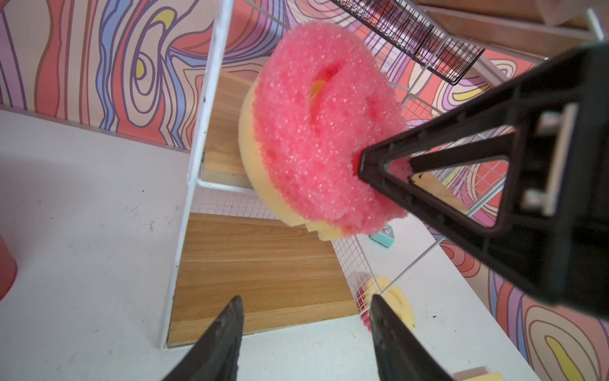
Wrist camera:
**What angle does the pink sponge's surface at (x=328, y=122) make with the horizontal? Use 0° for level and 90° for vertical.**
38 degrees

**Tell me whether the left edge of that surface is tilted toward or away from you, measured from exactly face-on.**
toward me

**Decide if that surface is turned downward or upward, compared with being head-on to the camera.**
upward

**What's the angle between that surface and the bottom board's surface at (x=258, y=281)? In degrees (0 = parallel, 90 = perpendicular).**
38 degrees

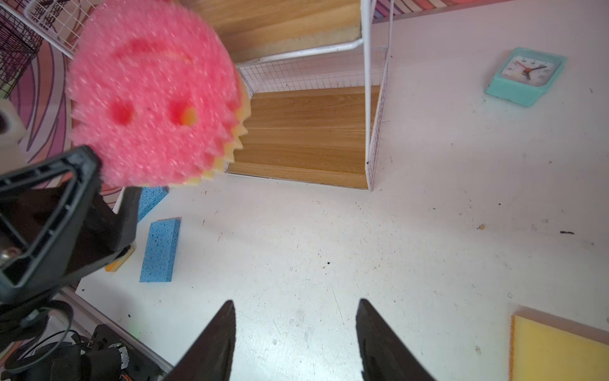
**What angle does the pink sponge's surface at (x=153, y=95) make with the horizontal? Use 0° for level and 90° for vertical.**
27 degrees

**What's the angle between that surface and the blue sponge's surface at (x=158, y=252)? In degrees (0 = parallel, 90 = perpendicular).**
27 degrees

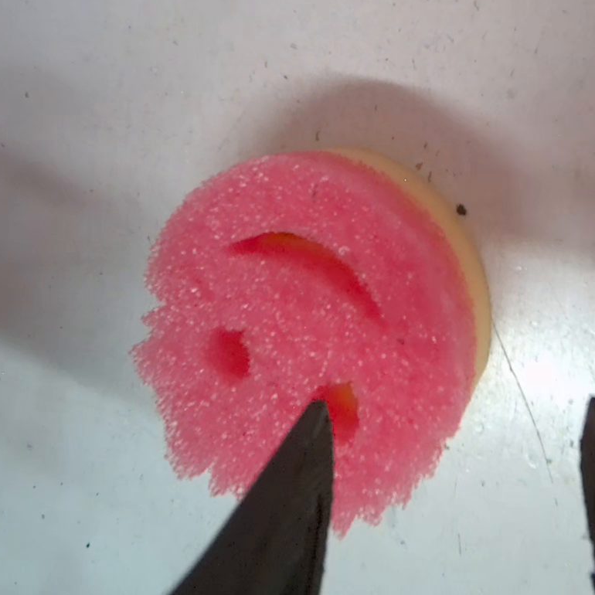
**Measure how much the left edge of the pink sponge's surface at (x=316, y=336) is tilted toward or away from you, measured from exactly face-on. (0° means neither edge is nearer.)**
away from me by 32 degrees

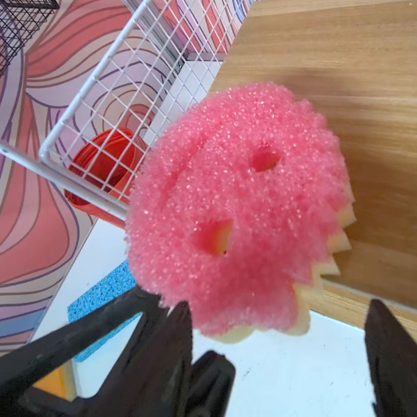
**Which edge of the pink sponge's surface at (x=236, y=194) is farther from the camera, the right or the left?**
the left edge

